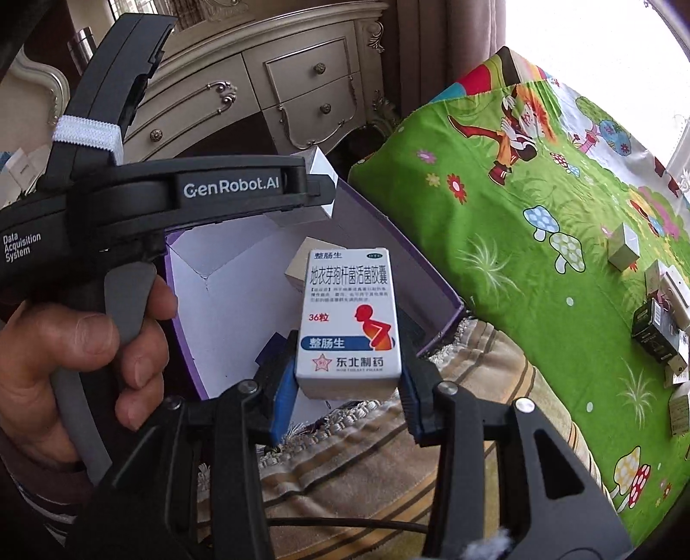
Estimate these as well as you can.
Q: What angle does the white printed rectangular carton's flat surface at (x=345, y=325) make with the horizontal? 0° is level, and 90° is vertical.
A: 6°
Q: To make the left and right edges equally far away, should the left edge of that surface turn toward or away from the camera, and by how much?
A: turn it toward the camera by 5°
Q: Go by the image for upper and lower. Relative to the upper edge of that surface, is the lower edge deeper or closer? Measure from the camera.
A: closer
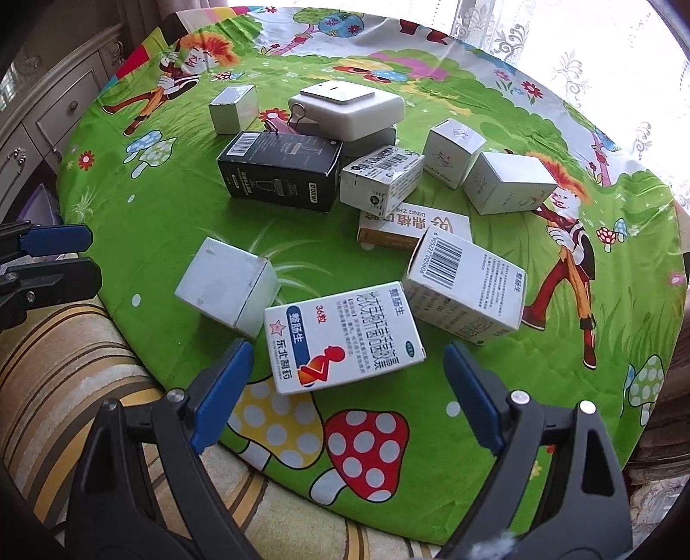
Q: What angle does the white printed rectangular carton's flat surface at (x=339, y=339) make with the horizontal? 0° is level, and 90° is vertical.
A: 1°
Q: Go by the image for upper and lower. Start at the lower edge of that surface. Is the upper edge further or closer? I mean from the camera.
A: further
